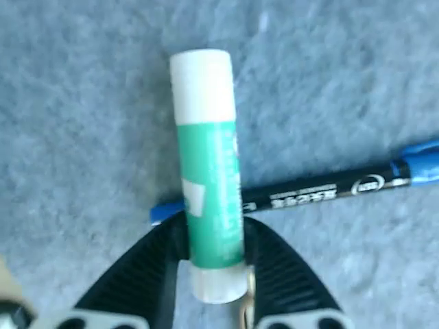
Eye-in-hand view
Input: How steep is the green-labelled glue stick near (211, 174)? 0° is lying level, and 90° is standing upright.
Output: 8 deg
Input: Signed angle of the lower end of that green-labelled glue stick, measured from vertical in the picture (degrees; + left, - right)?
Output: -5
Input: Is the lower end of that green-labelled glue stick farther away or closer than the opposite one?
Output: farther away
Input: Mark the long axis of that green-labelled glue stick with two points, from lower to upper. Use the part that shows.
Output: (222, 303) and (201, 49)
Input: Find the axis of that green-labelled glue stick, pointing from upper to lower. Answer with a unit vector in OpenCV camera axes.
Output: [0.07, 0.98, 0.20]
